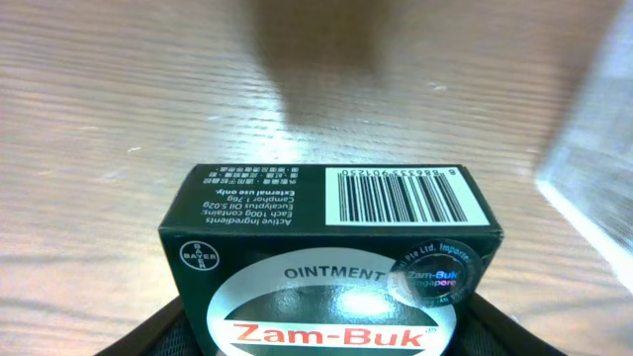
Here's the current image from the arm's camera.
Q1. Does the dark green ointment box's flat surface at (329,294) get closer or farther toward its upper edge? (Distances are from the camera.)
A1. Closer.

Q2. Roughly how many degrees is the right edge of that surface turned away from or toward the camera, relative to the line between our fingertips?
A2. Toward by 1°.

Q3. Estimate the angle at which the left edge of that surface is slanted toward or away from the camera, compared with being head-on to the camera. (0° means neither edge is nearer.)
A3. 0°.

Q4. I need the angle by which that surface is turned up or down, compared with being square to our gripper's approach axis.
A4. Down by 6°.

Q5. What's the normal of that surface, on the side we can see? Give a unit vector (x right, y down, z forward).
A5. [-0.03, 0.52, -0.85]

